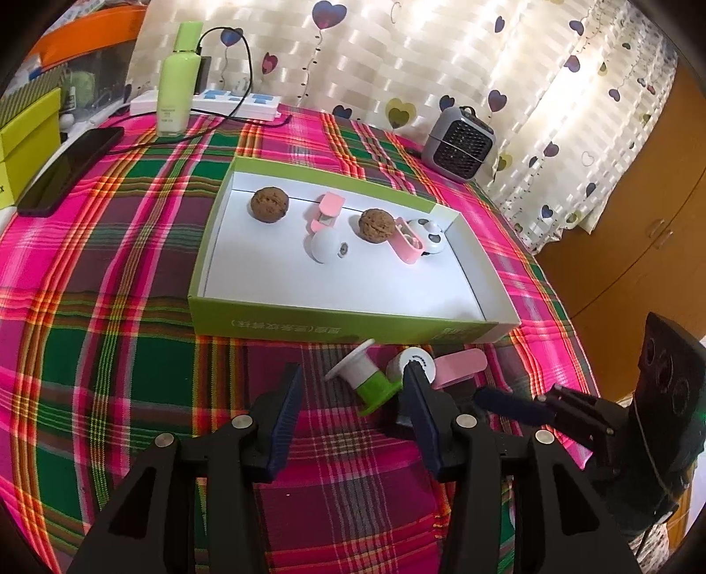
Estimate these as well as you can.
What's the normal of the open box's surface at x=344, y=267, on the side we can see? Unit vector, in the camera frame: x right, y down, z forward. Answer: (0.37, -0.58, -0.73)
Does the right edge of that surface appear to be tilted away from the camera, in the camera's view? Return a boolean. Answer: true
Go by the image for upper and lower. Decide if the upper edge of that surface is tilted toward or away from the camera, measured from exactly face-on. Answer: away from the camera
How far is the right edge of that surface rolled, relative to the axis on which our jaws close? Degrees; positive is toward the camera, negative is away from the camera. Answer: -21
